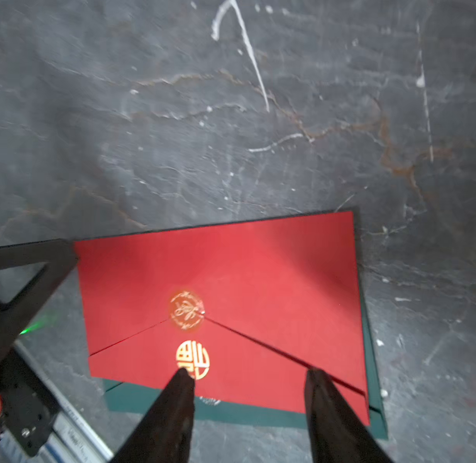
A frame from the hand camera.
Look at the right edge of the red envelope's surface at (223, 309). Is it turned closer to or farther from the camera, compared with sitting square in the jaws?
closer
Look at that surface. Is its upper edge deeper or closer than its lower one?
closer
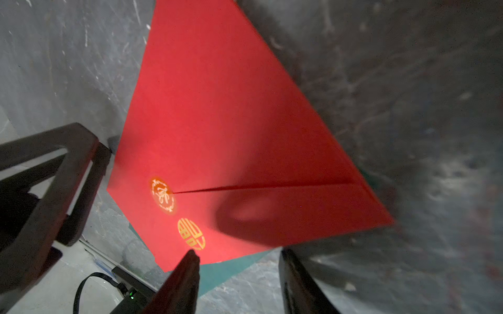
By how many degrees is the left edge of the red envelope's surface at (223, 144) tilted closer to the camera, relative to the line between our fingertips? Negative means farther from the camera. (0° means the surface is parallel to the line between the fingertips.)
-28
